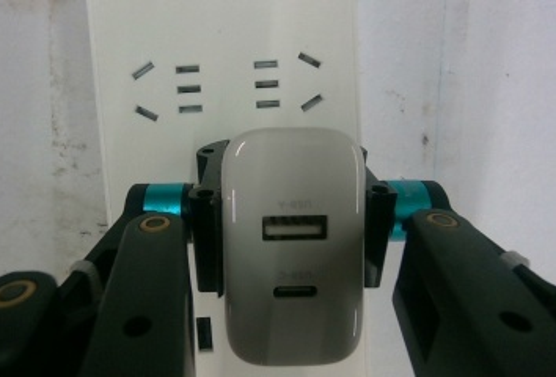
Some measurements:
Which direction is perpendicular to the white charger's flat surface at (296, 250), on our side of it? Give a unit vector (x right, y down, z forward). (0.02, 0.07, -1.00)
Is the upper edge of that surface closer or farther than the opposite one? closer
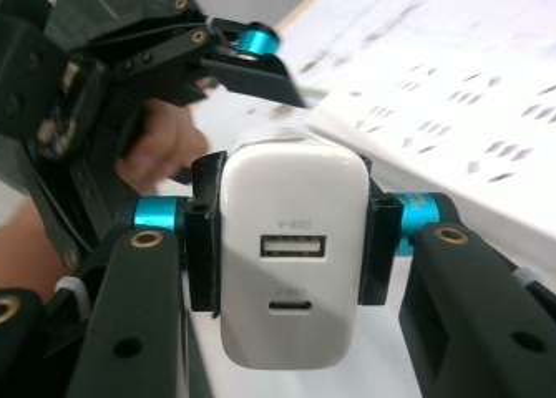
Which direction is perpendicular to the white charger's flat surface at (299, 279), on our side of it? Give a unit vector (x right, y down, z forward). (0.05, 0.23, -0.97)
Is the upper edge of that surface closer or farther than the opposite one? closer
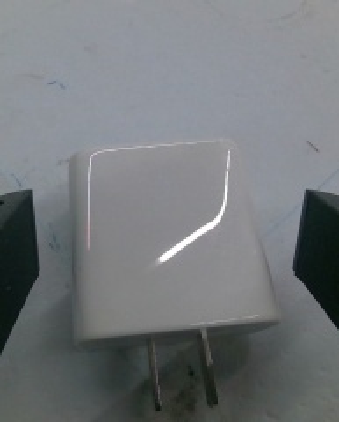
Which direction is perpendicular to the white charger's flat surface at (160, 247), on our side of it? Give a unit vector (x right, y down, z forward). (0.07, -0.41, -0.91)
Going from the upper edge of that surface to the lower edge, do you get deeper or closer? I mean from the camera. closer
